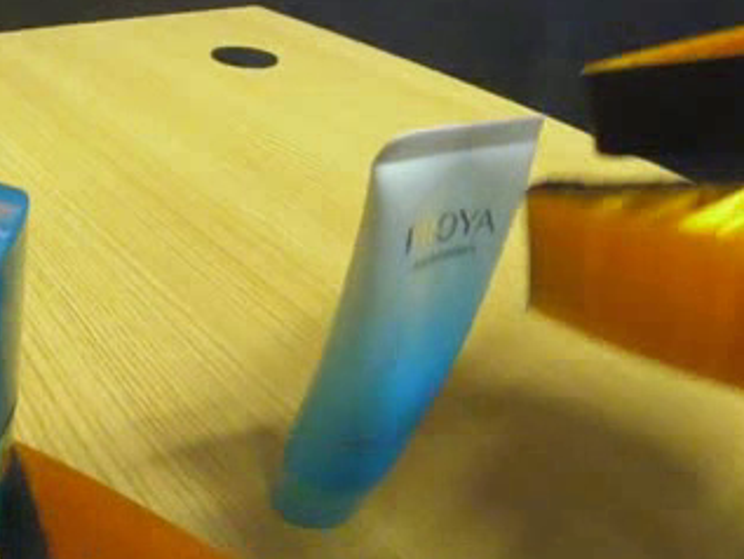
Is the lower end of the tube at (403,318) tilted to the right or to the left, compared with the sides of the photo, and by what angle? To the left by 22°
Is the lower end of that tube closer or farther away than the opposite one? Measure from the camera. Farther away
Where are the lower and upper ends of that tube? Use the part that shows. (299,524) and (469,101)
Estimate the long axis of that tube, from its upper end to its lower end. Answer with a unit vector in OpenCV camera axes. x=-0.23, y=0.80, z=0.55
